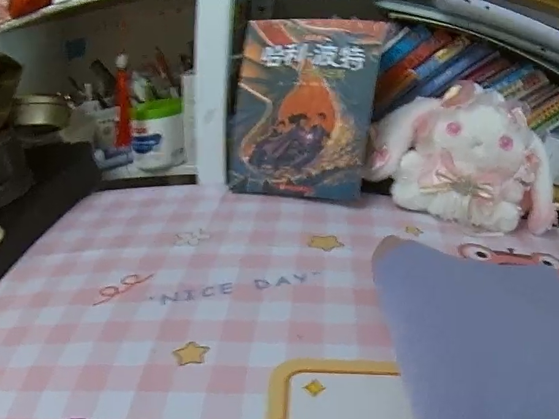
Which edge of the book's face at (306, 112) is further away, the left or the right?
Left.
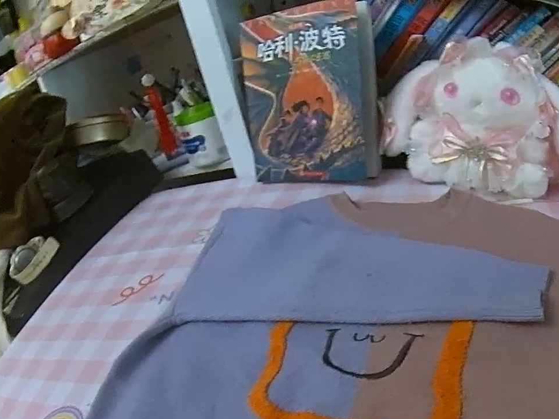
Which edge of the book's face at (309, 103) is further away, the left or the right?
Left.
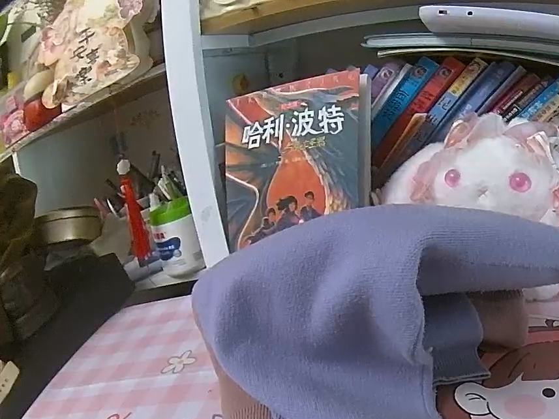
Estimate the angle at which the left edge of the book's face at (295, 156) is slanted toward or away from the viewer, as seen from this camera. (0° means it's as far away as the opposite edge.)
33 deg away.
